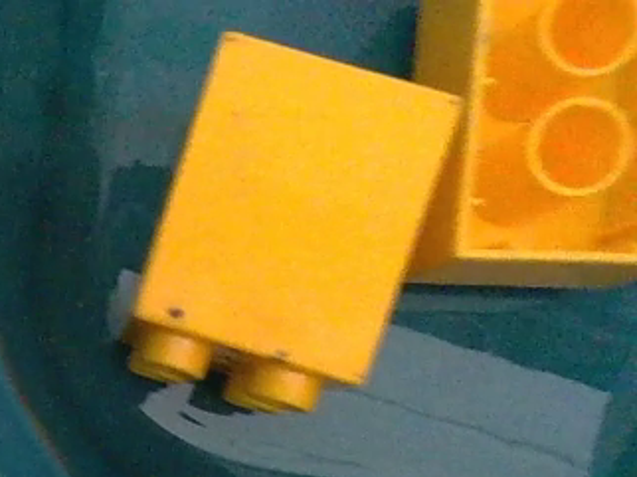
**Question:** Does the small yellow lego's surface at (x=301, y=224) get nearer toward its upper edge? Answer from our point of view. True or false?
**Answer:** false

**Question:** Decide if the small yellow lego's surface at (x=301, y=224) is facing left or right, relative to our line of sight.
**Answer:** right

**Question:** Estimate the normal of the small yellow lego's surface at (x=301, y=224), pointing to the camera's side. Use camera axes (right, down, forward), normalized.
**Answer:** (0.29, -0.18, -0.94)

